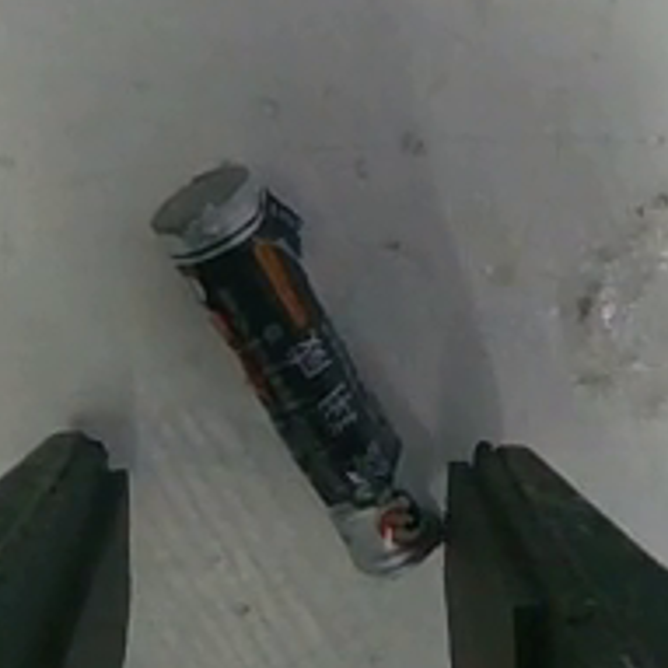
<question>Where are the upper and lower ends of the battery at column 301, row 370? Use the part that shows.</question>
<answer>column 193, row 178 and column 410, row 564</answer>
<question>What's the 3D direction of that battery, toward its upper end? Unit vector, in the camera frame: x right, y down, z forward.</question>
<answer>(-0.44, -0.80, -0.40)</answer>
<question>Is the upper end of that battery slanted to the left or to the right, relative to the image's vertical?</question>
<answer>left</answer>
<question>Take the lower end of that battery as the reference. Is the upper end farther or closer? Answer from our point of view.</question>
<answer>closer</answer>
